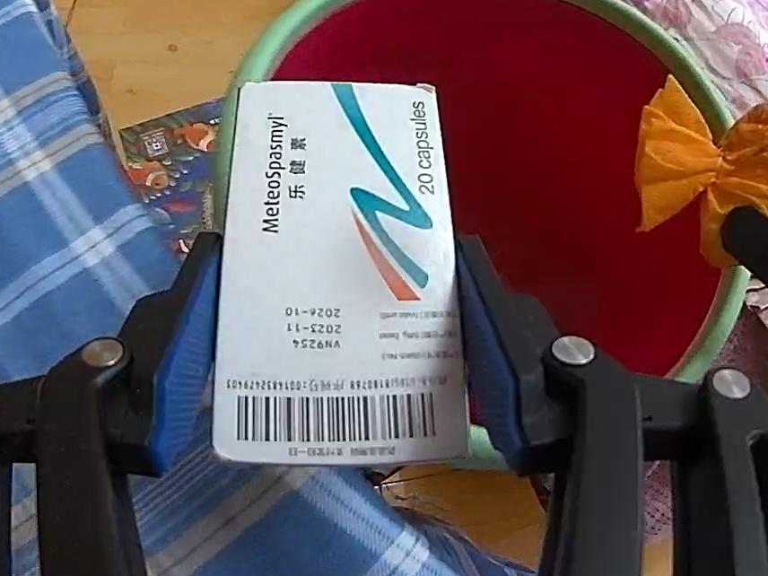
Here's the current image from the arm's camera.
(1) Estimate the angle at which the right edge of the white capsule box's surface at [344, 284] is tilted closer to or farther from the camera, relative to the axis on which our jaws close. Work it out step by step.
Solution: Normal (right, down, forward): x=0.11, y=-0.29, z=-0.95
Line between the fingertips: x=1.00, y=-0.01, z=0.08
Result: 2 degrees farther
